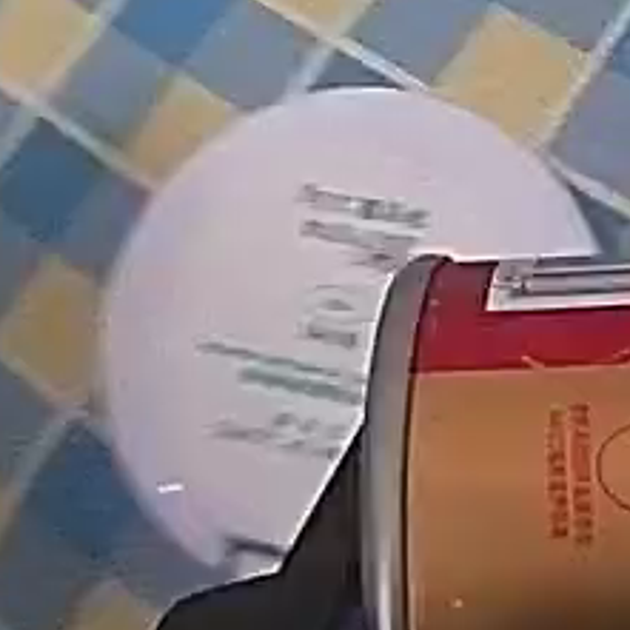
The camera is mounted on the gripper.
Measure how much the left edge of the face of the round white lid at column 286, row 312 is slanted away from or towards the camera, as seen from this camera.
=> 22° away
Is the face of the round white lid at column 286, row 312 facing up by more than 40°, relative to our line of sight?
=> no
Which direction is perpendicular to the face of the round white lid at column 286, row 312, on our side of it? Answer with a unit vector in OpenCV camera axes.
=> (-0.35, -0.30, -0.89)
